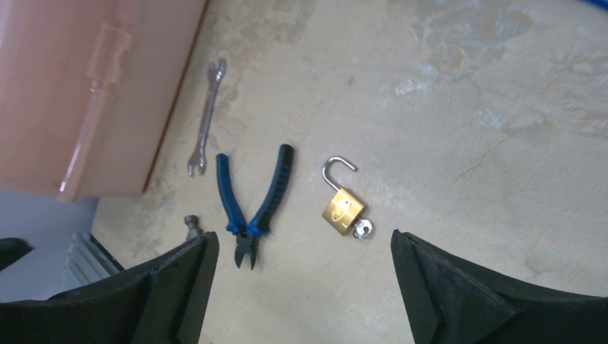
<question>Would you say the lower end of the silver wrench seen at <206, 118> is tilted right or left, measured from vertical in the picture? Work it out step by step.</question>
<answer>Ends: lower <194, 177>; upper <218, 57>
Result: left</answer>
